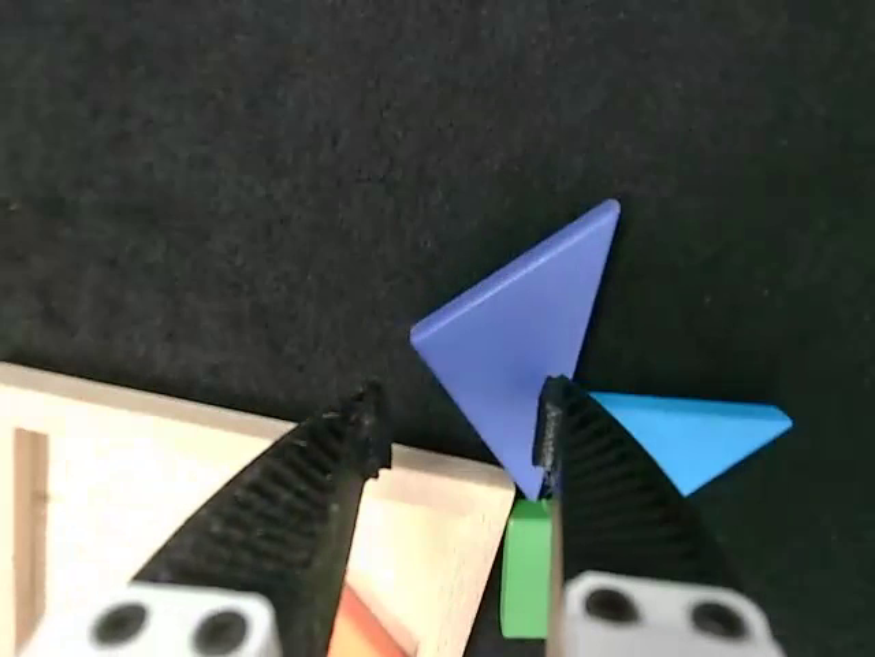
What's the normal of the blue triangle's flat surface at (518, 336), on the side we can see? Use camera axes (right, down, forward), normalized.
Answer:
(0.00, 0.37, -0.93)
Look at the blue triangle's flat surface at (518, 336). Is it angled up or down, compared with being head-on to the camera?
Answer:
down
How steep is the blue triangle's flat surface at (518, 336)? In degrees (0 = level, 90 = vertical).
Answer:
2°
